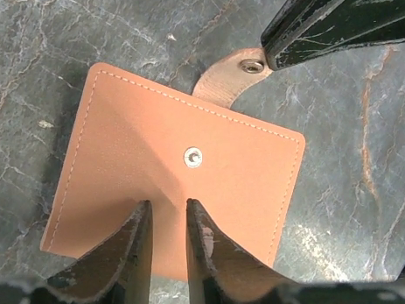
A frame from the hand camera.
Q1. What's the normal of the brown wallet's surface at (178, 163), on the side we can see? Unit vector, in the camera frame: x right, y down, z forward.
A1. [0.39, 0.04, -0.92]

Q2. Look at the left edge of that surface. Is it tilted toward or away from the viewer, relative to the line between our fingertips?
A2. Toward

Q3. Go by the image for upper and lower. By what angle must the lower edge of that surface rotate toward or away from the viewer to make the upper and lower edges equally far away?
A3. Turn it 4° toward the viewer

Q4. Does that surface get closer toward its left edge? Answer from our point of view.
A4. Yes

